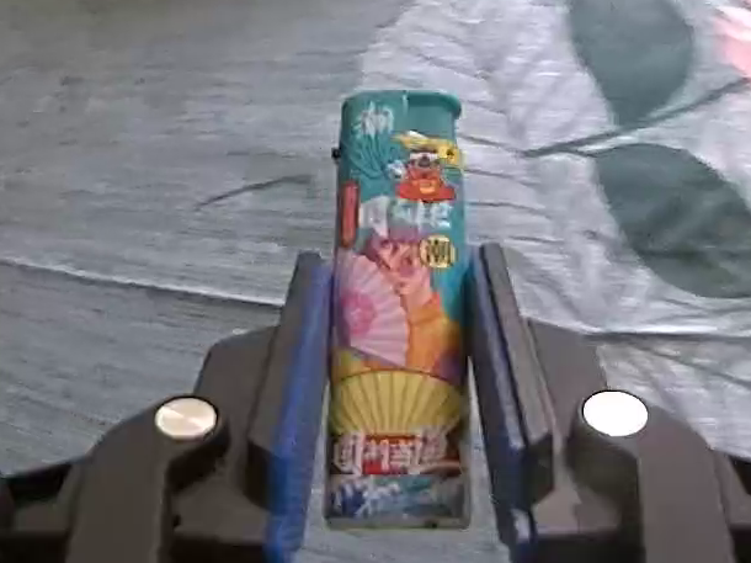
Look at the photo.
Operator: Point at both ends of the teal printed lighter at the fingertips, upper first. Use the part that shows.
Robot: [403, 89] and [392, 529]
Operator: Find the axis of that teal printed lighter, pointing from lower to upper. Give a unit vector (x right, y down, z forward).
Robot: x=0.04, y=-0.92, z=0.39
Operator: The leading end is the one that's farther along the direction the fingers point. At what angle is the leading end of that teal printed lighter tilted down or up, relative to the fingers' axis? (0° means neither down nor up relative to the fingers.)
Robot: 37 degrees up.
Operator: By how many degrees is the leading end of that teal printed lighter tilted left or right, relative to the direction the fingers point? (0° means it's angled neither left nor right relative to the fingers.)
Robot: 1 degree right.
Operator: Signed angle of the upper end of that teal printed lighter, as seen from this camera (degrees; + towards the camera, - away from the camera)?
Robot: -23
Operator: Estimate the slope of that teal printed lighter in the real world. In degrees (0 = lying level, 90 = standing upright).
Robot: 7 degrees.
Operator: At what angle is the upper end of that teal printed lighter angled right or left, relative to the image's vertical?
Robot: 2 degrees right.
